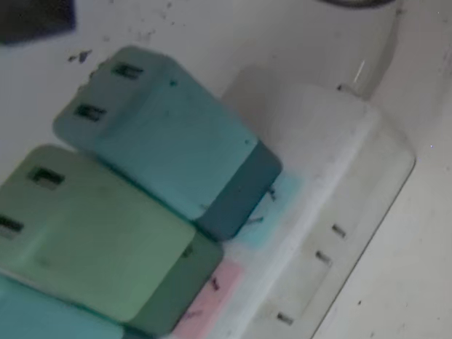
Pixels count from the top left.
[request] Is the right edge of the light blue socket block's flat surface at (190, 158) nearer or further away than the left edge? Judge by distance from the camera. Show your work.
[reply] Normal (right, down, forward): (0.50, 0.14, -0.85)
Result: Further away.
